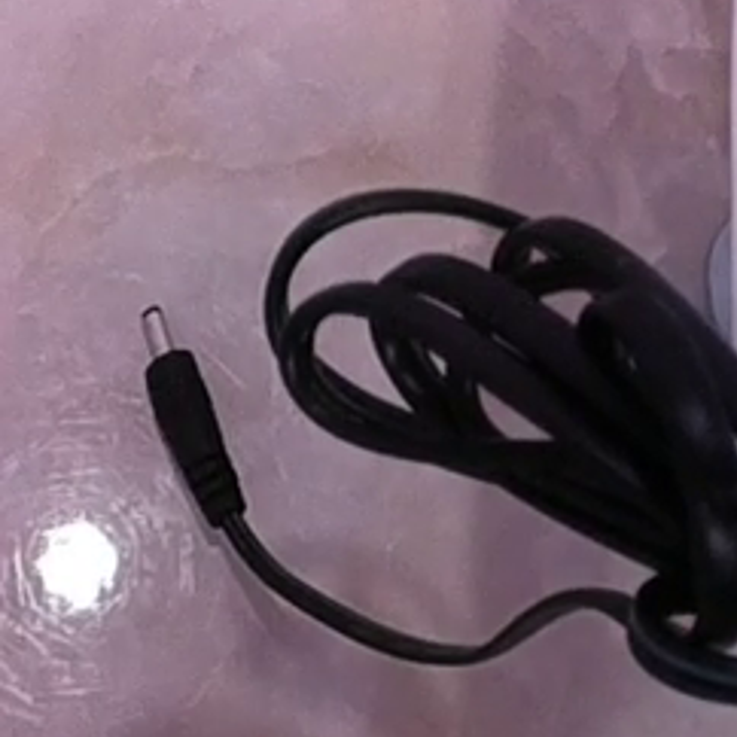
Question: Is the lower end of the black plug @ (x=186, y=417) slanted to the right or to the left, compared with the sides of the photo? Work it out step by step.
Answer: Ends: lower (x=229, y=523); upper (x=148, y=308)
Result: Right.

